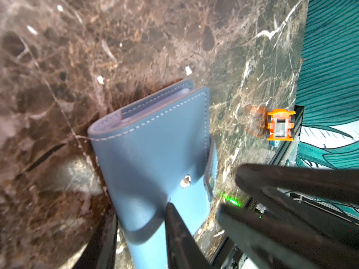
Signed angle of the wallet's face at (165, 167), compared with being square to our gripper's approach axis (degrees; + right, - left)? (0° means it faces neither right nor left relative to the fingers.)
36
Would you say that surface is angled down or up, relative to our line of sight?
down
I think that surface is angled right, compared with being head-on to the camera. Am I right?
yes
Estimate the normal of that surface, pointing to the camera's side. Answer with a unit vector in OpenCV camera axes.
x=0.76, y=0.28, z=-0.59
